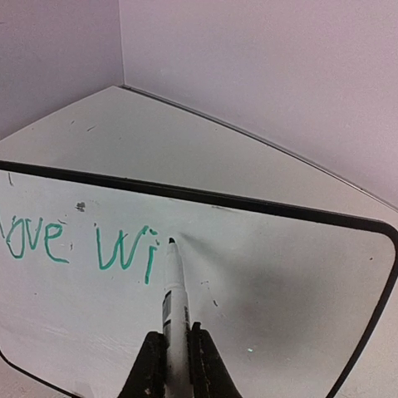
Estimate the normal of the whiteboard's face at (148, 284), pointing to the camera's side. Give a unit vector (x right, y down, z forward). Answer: (-0.15, 0.20, -0.97)
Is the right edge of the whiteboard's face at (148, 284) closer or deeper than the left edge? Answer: closer
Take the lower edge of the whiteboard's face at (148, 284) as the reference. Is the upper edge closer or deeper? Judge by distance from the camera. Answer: closer
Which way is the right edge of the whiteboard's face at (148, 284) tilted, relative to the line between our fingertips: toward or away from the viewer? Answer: toward
